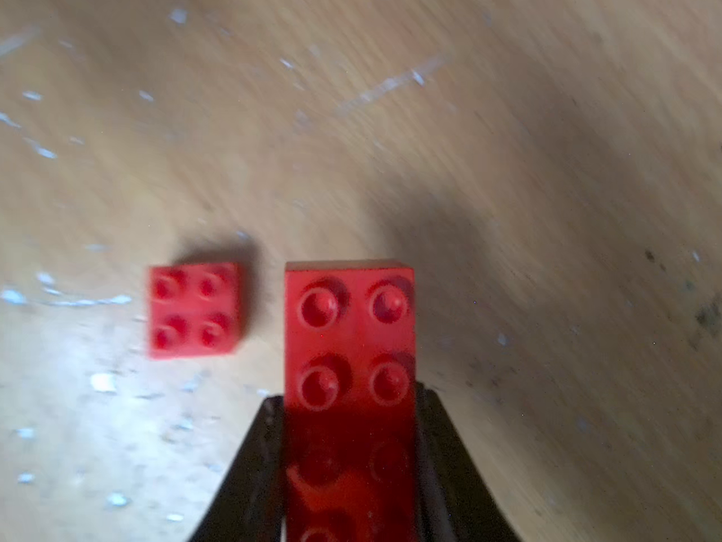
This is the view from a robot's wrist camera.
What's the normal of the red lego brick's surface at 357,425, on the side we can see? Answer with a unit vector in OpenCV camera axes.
[0.12, 0.05, -0.99]
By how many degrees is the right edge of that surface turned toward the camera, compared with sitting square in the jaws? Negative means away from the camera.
-3
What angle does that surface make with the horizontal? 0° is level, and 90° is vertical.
2°
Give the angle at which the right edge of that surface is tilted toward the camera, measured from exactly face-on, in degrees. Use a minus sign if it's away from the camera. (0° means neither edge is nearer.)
-7
